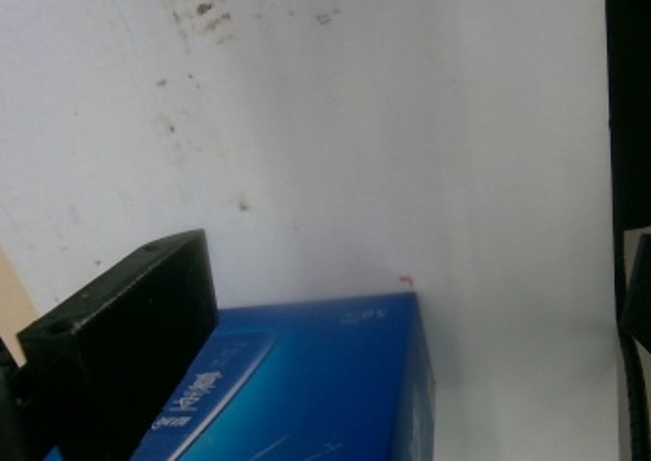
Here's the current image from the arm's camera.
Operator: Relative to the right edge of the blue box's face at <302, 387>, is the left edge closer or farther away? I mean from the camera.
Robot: Farther away
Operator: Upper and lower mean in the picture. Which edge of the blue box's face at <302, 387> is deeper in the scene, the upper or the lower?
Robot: Upper
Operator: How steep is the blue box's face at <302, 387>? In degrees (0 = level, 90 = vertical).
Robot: 90°
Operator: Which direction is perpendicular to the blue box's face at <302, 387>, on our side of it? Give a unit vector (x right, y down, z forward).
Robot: [-0.21, -0.93, -0.29]
